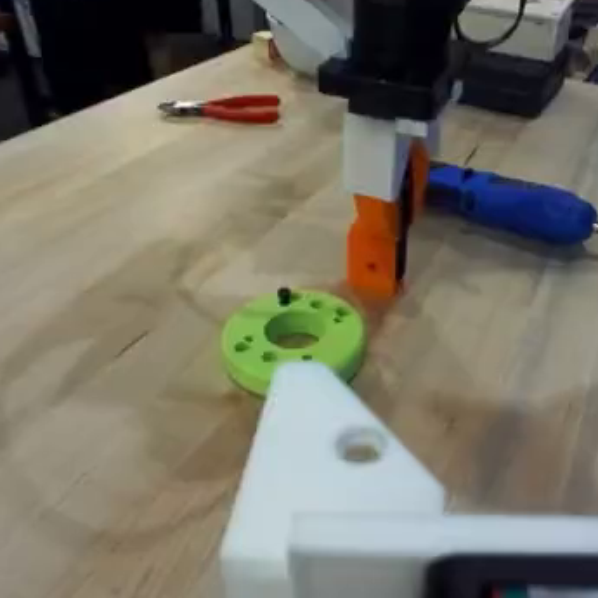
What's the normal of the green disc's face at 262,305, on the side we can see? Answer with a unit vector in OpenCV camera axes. (-0.06, -0.79, -0.61)
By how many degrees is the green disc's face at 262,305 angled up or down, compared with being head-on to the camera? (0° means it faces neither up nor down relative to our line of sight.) Up by 52 degrees
